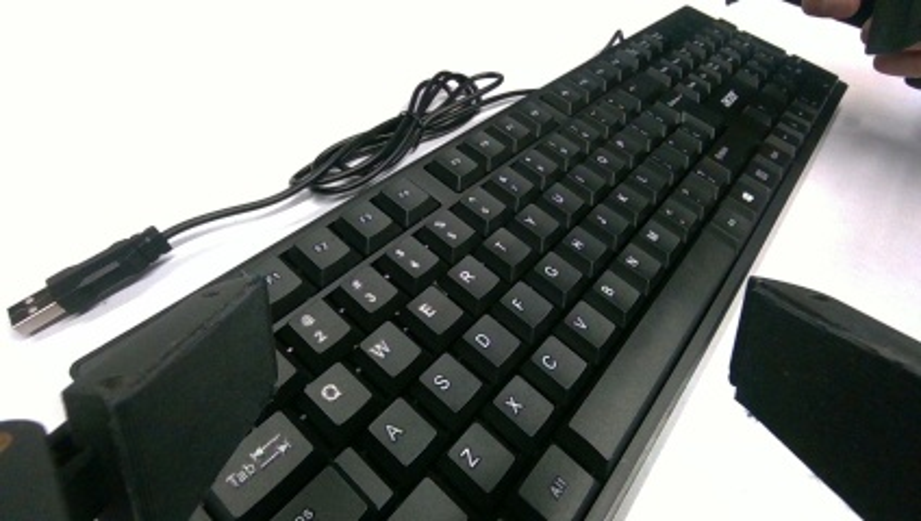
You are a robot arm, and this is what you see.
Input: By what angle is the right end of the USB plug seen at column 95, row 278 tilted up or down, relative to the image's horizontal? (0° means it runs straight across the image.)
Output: 30 degrees up.
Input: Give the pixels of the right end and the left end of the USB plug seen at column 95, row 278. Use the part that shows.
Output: column 164, row 239 and column 13, row 325
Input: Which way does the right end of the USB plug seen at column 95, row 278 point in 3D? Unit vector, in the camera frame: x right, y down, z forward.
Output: x=0.65, y=-0.58, z=0.49
